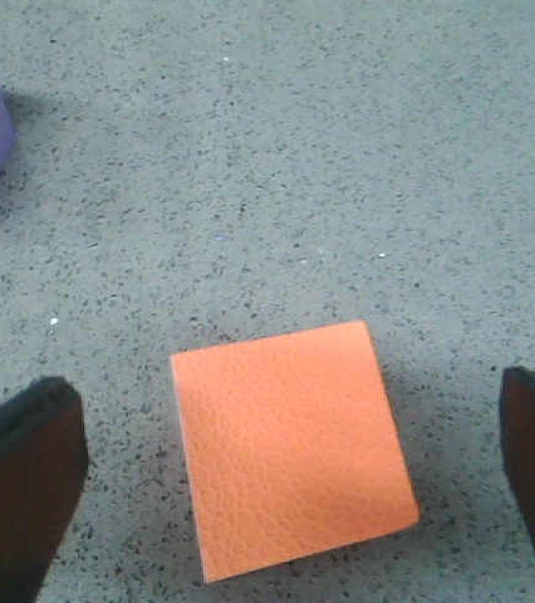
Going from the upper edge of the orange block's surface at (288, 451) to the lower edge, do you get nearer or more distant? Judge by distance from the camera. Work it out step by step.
Normal (right, down, forward): [0.05, -0.43, -0.90]
Result: Nearer
